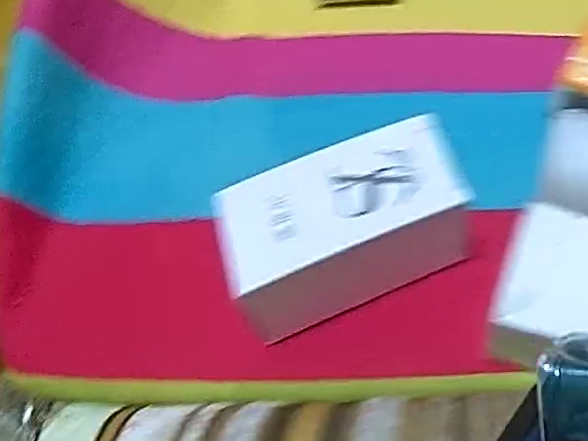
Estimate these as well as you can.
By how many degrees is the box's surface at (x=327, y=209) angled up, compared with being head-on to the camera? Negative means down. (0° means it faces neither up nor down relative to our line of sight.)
36
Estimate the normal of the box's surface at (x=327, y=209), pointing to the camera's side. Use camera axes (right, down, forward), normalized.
x=-0.25, y=-0.56, z=-0.79
